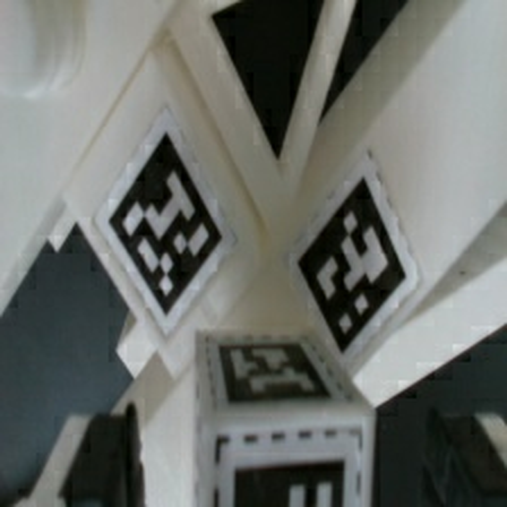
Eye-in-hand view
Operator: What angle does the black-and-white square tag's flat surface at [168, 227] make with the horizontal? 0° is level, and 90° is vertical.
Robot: 2 degrees
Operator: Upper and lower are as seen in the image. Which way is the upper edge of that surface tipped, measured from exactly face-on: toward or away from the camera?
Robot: toward
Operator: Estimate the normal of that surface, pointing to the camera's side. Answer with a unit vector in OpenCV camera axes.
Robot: (0.01, 0.41, -0.91)
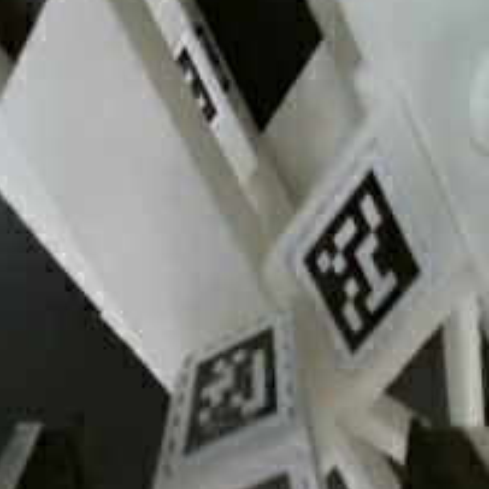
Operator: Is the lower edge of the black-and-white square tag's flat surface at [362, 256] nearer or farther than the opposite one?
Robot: farther
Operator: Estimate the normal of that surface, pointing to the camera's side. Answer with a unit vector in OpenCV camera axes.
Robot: (-0.03, 0.36, -0.93)
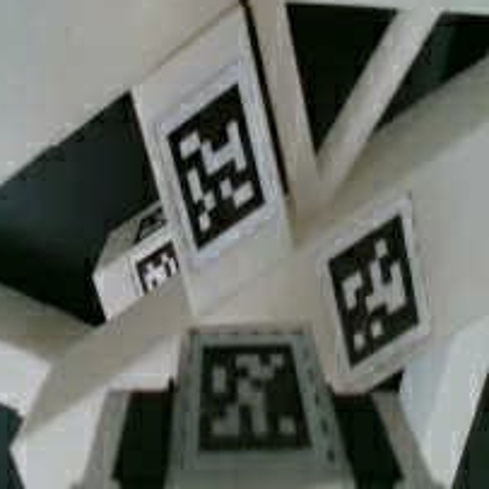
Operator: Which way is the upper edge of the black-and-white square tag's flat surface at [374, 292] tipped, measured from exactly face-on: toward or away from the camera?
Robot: toward
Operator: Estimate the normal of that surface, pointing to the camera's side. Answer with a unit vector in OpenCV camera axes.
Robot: (0.06, 0.30, -0.95)
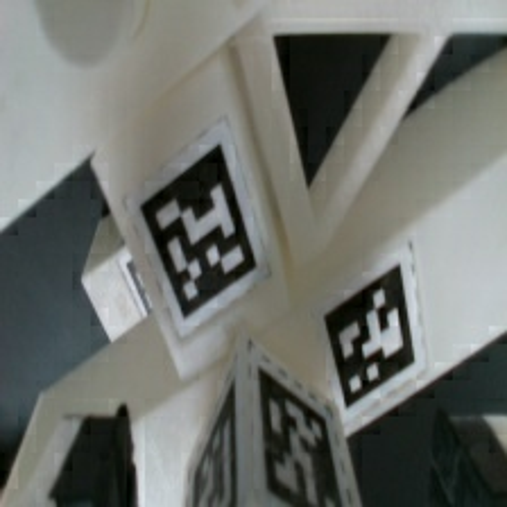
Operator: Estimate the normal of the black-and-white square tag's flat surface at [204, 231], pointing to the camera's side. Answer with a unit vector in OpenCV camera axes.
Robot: (0.07, 0.51, -0.86)
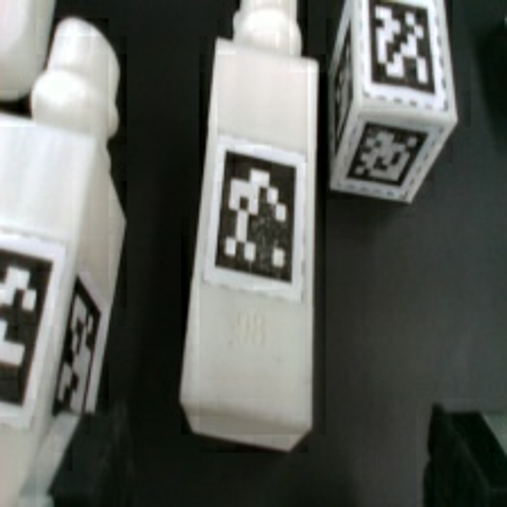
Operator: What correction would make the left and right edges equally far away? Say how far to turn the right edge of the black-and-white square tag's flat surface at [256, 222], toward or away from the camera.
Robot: turn it toward the camera by 5 degrees
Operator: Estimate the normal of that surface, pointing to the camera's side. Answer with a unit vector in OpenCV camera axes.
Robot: (0.07, -0.42, -0.90)
